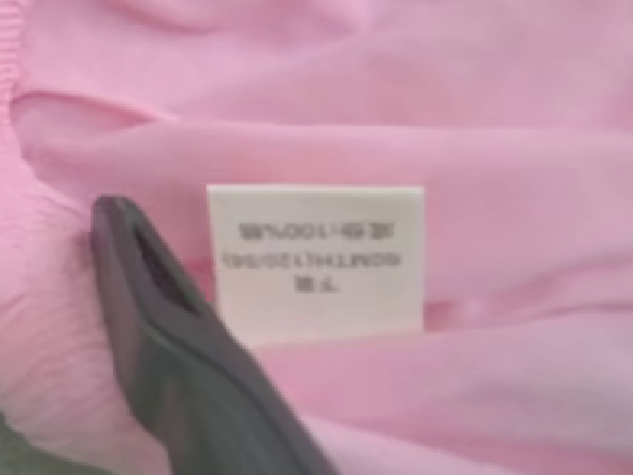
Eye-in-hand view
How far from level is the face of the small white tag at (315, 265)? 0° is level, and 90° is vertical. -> 33 degrees
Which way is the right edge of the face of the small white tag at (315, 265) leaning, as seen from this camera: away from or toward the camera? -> away from the camera
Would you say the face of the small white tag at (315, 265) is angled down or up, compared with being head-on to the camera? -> down
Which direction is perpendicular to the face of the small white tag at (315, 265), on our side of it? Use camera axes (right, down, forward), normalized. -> [0.33, 0.38, -0.87]
